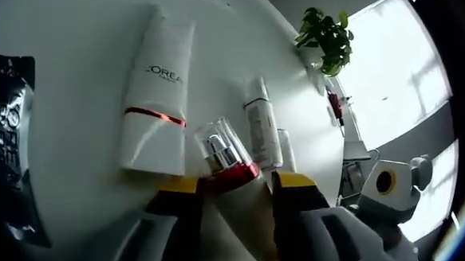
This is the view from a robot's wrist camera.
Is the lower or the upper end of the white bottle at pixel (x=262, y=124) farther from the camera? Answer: The upper end.
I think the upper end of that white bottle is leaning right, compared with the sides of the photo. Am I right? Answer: No.
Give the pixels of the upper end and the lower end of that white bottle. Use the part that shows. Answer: (x=253, y=78) and (x=269, y=169)
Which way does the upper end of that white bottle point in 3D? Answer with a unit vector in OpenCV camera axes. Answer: [-0.09, -0.94, 0.34]
